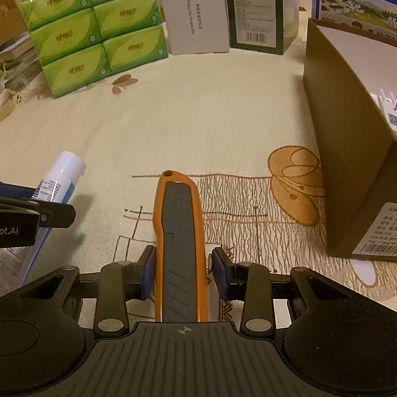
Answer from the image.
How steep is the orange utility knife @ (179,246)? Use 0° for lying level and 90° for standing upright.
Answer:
0 deg.
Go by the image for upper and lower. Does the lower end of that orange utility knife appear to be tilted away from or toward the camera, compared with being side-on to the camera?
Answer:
Toward.
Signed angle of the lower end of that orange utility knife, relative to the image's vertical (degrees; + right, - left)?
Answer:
3
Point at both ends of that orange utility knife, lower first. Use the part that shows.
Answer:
(183,322) and (176,170)
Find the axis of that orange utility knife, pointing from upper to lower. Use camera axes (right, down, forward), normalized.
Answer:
x=0.08, y=0.77, z=-0.64
